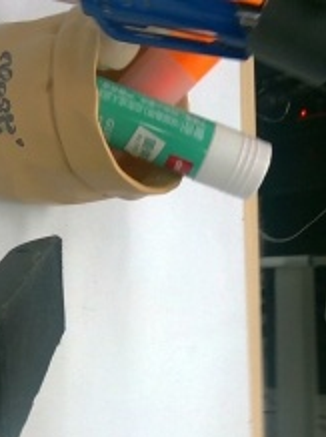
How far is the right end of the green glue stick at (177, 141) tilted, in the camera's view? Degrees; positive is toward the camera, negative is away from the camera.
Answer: -4
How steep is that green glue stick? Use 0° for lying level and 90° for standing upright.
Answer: 44 degrees.
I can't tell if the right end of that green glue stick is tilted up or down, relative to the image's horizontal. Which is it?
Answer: Down.
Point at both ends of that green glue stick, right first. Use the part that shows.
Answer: (264, 175) and (89, 106)
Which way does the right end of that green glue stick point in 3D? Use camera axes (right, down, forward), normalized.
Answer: [0.93, 0.35, 0.10]
